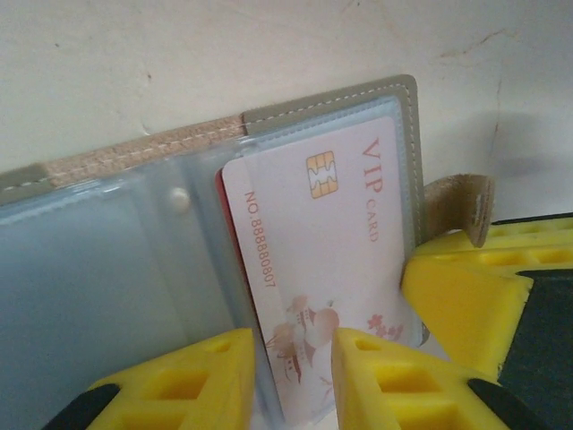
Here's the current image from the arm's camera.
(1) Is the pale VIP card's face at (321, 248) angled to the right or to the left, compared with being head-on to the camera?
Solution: To the right.
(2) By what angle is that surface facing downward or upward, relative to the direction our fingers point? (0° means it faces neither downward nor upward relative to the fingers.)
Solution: 16° upward.
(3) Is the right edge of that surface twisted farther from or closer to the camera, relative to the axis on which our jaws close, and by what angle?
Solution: 29° farther from the camera.
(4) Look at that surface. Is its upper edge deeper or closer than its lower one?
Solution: Closer.
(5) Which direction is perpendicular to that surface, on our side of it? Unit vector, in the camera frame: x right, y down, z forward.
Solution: x=0.47, y=0.14, z=-0.87
